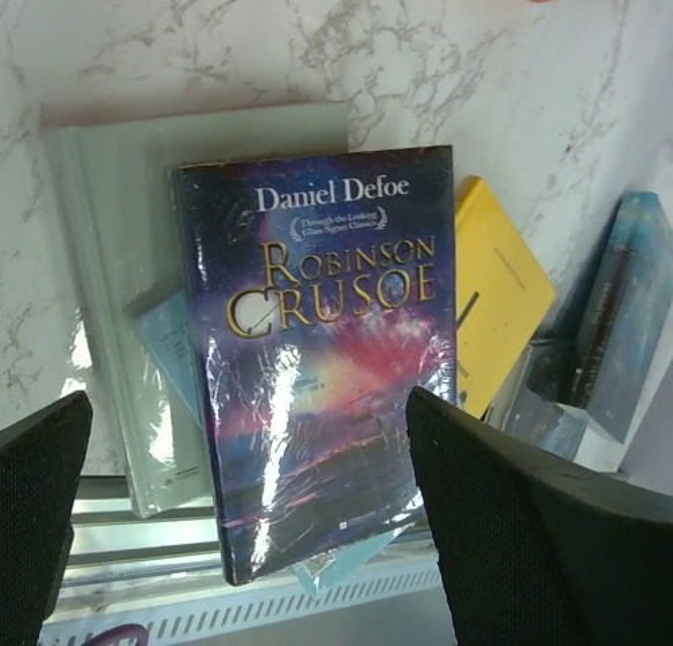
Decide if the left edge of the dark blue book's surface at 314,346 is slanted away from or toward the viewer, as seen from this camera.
Toward
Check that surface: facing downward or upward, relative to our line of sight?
Down
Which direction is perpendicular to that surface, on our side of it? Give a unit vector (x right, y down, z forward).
[0.50, 0.19, -0.84]
